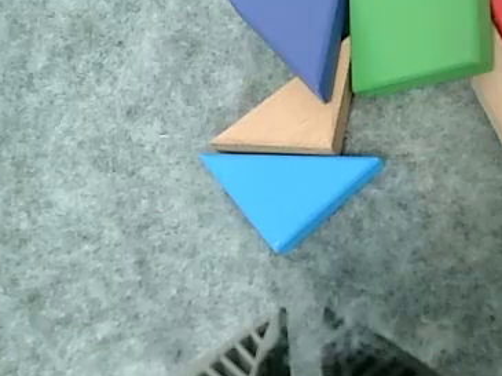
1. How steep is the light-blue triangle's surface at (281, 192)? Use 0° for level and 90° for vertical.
2 deg
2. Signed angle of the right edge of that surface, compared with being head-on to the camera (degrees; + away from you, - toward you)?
-21
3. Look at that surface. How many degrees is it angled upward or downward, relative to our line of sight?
up by 15 deg
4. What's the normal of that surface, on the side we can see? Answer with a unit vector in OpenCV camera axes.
x=-0.38, y=-0.25, z=-0.89
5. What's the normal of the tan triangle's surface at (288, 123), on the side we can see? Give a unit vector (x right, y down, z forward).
x=-0.48, y=-0.38, z=-0.79
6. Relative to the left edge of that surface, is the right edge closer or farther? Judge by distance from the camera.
closer
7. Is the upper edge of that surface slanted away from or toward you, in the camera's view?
away
